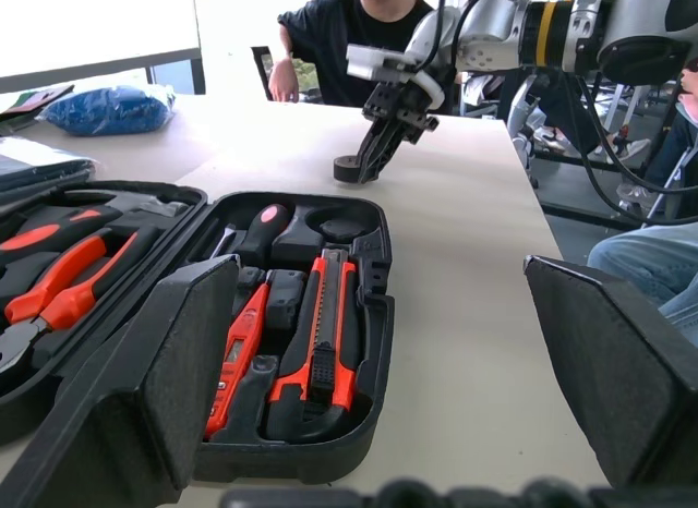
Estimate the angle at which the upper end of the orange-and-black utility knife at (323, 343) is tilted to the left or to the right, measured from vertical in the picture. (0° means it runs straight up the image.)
Right by 10 degrees.
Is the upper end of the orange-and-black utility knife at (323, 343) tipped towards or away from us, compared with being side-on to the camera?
Away.
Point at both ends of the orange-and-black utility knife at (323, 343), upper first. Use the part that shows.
(339, 249) and (306, 446)
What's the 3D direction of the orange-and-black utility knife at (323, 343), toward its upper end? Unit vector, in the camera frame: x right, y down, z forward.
(0.07, -0.55, 0.83)
